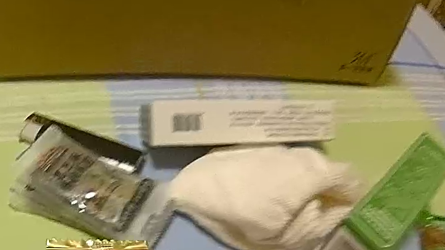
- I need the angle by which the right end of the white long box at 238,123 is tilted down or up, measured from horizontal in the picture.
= 0°
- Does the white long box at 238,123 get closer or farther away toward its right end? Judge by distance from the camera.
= farther away
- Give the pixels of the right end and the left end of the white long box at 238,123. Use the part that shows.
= 334,123 and 141,124
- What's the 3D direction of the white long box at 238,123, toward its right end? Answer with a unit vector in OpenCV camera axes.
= x=0.94, y=-0.02, z=0.35
